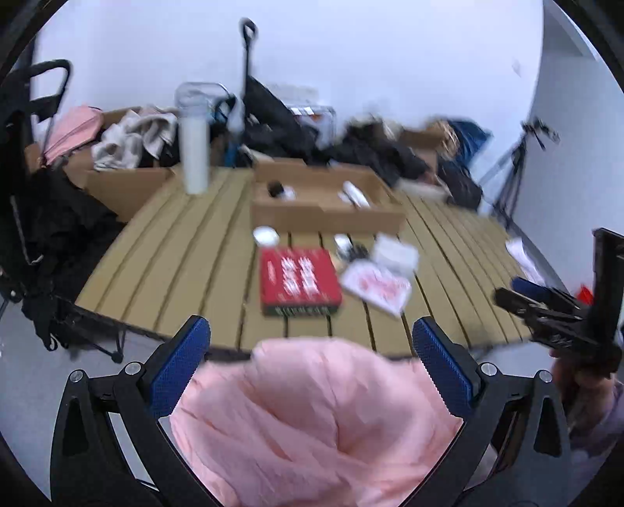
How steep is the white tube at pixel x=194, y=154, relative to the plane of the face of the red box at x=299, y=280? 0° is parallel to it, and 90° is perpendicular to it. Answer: 88°
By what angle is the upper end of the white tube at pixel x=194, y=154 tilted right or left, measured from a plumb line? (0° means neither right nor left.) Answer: left by 1°
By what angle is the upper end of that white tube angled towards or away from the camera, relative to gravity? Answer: 0°
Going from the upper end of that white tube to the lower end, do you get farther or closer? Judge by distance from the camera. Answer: farther
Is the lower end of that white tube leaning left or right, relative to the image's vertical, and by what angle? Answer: right by 3°
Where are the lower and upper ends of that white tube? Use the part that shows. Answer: x=197, y=194 and x=193, y=114
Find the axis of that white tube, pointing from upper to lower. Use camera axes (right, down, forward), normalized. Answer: x=-0.16, y=0.74, z=0.66
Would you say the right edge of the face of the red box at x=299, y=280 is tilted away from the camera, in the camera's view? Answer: yes
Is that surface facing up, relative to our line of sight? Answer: yes
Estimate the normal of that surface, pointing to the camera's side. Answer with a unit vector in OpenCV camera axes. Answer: x=0.18, y=-0.73, z=-0.65
